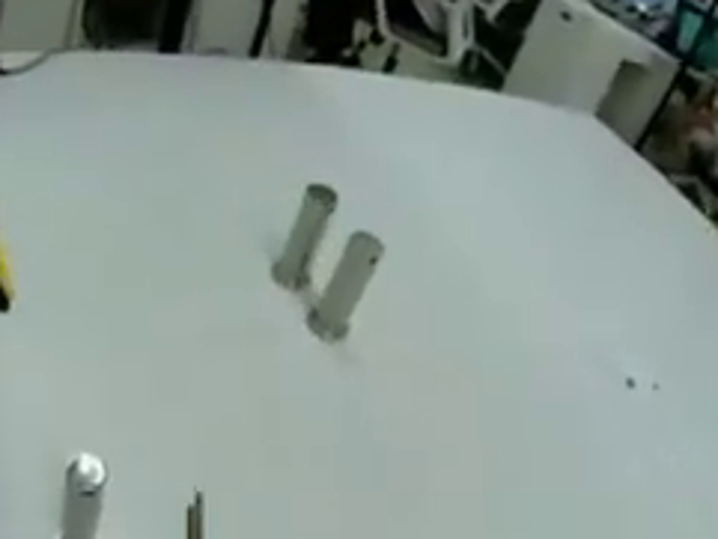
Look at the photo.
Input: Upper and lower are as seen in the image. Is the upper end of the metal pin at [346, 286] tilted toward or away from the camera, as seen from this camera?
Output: Toward.
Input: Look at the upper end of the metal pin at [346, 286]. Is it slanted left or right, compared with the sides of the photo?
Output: Right.
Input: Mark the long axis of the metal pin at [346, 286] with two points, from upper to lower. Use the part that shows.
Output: [371, 234] and [319, 337]
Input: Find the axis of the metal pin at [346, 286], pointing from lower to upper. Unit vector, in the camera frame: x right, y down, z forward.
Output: [0.38, -0.75, -0.53]
